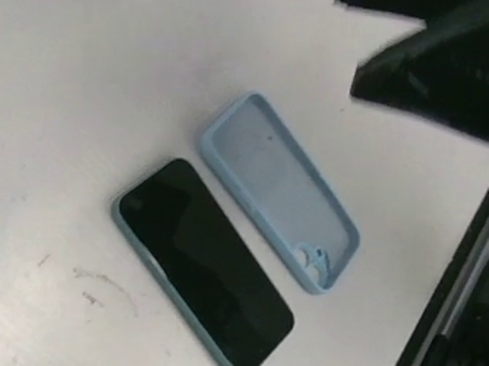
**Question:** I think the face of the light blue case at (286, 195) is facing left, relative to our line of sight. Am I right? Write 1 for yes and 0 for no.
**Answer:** 0

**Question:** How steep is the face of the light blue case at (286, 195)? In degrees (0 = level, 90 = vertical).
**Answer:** 2 degrees

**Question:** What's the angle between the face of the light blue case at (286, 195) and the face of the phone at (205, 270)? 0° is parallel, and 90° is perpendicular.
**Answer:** 2 degrees

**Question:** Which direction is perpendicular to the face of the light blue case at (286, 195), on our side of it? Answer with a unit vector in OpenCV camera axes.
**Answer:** (0.60, -0.27, -0.75)

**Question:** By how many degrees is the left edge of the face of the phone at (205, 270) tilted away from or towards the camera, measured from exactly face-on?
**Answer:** towards the camera by 32 degrees

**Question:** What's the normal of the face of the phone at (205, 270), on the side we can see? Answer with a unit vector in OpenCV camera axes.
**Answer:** (0.58, -0.30, -0.76)

